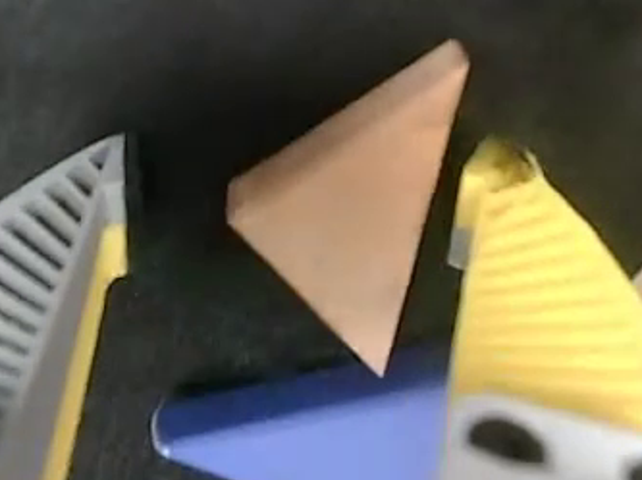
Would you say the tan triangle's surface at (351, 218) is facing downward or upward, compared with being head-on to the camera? downward
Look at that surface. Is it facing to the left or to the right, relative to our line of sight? to the right
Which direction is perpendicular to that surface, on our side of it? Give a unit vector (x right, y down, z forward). x=0.18, y=0.58, z=-0.80
